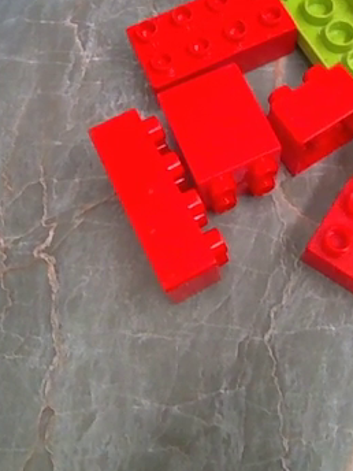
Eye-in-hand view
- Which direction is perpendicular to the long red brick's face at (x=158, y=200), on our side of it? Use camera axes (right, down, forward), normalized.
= [-0.11, -0.27, -0.96]
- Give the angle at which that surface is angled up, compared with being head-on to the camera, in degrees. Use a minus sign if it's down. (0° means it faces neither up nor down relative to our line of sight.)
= 20
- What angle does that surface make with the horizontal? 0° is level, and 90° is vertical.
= 2°
